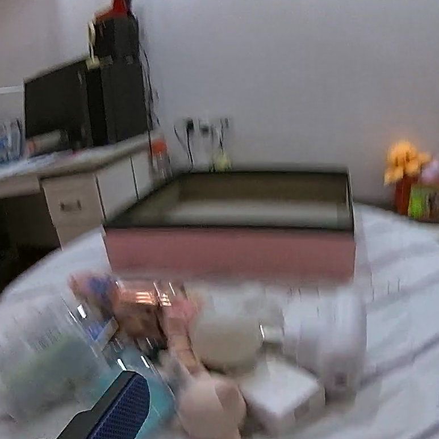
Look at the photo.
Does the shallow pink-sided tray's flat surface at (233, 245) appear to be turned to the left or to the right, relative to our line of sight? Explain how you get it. Normal (right, down, forward): x=-0.31, y=0.31, z=-0.90
Result: left
